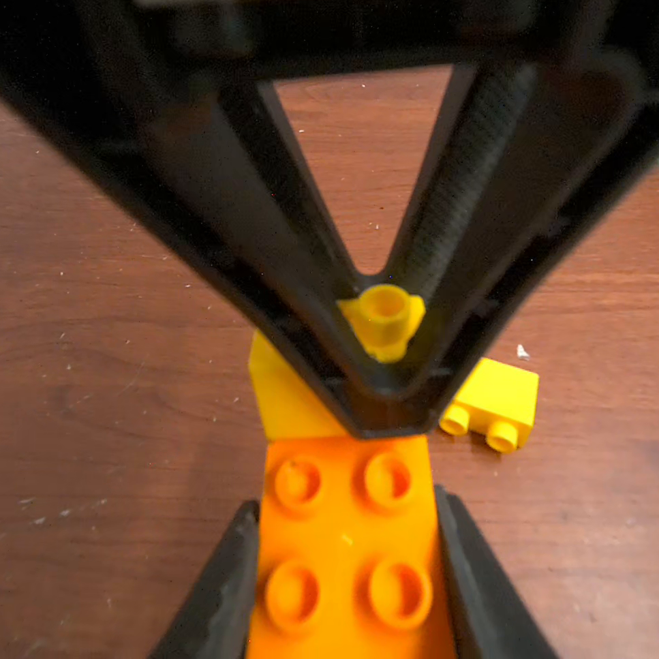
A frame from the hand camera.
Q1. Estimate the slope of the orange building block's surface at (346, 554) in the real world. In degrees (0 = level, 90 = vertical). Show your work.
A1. Normal (right, down, forward): [-0.06, -0.50, -0.86]
Up: [-0.08, -0.60, -0.79]
Result: 7 degrees

